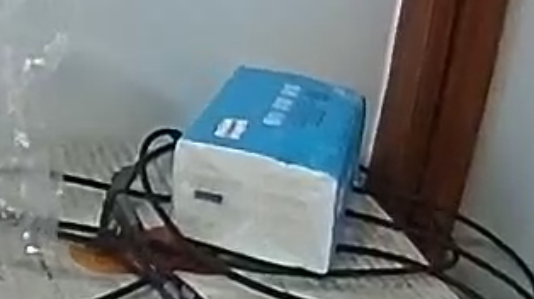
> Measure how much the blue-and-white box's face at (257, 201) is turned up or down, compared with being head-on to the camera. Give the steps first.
Normal (right, down, forward): x=-0.18, y=0.29, z=-0.94
Result: down by 20 deg
